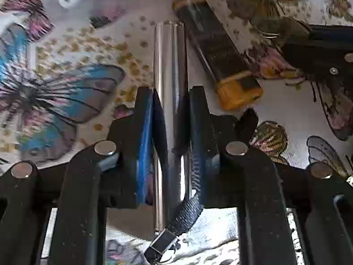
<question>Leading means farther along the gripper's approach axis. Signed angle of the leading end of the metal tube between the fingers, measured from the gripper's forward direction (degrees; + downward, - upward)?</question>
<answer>-47</answer>
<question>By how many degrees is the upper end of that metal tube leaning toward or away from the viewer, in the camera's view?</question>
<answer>away from the viewer by 7°</answer>
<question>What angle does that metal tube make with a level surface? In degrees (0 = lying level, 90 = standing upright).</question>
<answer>14°</answer>
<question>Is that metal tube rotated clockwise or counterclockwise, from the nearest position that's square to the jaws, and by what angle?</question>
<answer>0°</answer>
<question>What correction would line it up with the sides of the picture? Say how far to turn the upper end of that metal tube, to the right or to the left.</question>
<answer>0°</answer>
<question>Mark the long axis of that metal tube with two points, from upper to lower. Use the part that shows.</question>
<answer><171, 21> and <170, 232></answer>
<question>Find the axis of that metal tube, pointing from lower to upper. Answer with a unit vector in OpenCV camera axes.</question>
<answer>[0.00, -1.00, 0.09]</answer>
